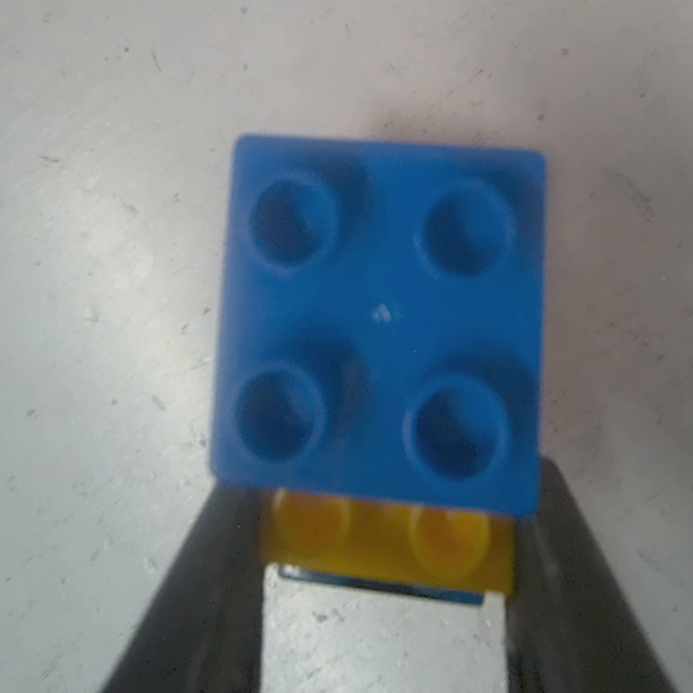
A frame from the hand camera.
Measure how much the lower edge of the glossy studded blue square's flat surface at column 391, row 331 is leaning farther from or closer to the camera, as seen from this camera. 6° farther
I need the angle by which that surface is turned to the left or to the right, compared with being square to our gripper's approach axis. 6° left
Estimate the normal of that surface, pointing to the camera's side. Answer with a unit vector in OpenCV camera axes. (-0.04, 0.12, -0.99)
